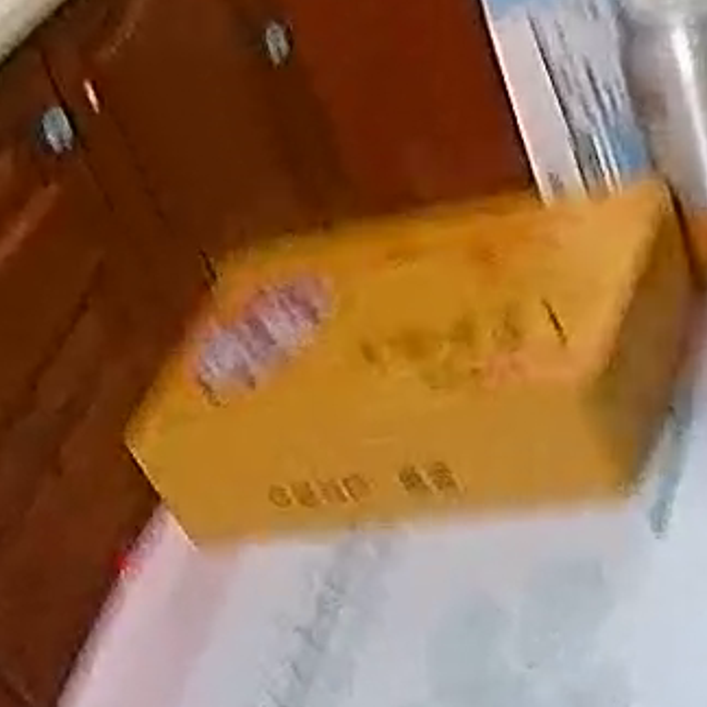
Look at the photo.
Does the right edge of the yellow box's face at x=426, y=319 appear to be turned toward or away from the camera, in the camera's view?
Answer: toward the camera
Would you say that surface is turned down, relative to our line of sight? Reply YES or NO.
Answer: NO
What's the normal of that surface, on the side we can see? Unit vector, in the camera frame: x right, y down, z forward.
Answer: x=-0.42, y=-0.74, z=-0.52
